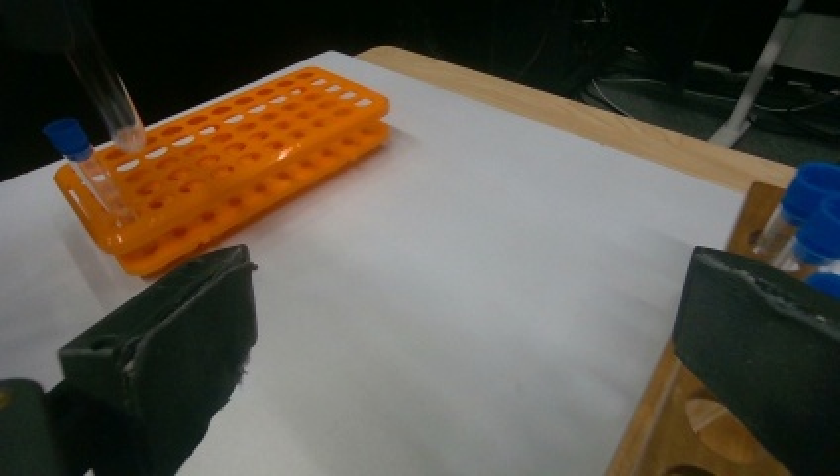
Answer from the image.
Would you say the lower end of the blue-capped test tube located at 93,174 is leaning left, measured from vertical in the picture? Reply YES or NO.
NO
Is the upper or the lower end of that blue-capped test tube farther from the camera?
The lower end
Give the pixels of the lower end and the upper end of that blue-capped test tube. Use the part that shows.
126,223 and 57,120
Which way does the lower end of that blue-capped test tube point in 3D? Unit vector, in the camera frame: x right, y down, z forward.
x=-0.10, y=0.62, z=0.78
